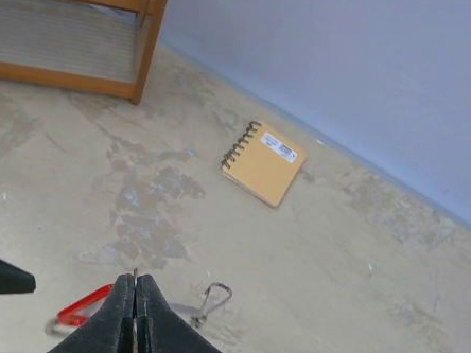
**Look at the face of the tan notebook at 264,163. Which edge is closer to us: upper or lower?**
The lower edge.

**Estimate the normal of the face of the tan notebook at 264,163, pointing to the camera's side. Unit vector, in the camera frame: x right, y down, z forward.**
[0.39, -0.51, -0.77]

